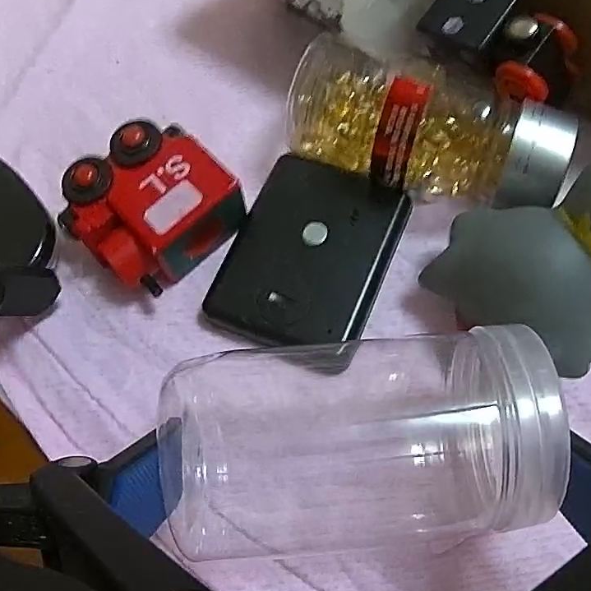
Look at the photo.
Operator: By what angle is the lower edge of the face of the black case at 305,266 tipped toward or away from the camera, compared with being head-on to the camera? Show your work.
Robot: Normal (right, down, forward): x=-0.09, y=-0.37, z=-0.92
Result: 25 deg toward
